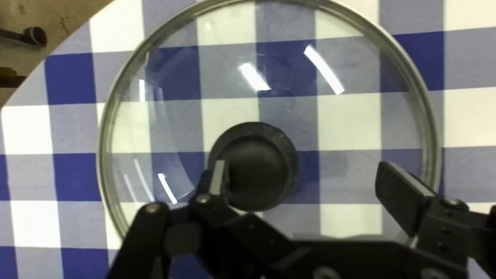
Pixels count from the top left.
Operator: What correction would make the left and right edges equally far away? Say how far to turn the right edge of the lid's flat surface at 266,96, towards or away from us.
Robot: turn it 4° away from us
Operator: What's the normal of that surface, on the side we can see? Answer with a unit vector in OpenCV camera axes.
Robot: [-0.14, 0.09, -0.99]
